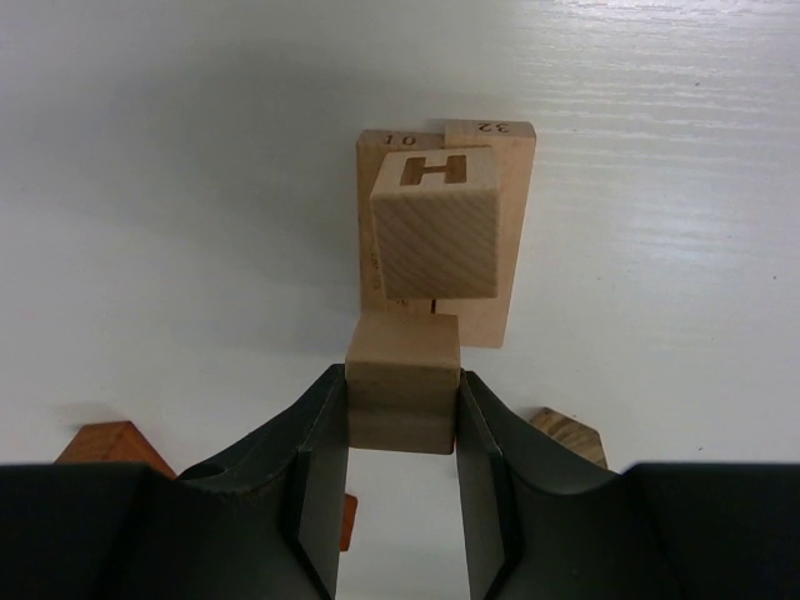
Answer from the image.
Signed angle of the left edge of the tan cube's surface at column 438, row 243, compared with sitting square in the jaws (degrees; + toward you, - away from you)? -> -7
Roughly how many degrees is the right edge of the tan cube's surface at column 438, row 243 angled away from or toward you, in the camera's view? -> toward me by 4°
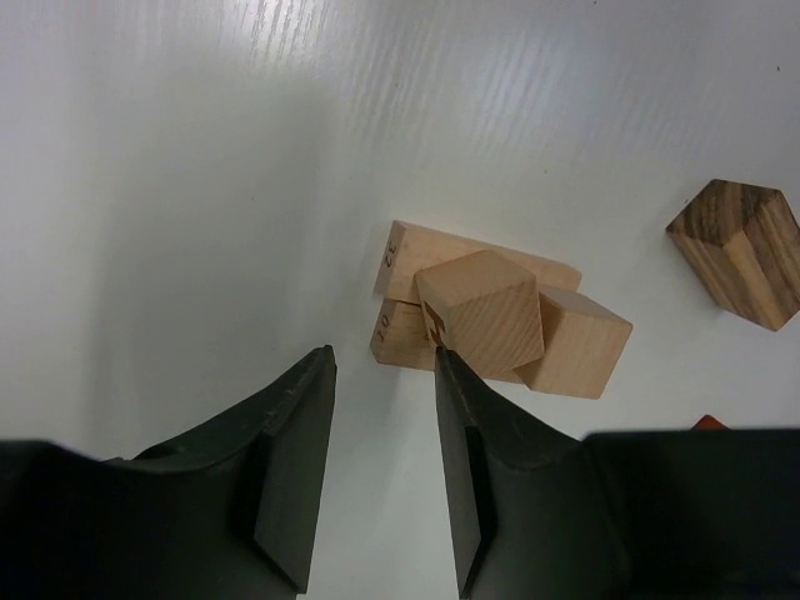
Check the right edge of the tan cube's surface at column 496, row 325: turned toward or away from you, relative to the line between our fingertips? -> away from me
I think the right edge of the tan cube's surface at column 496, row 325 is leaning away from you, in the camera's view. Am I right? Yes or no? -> yes
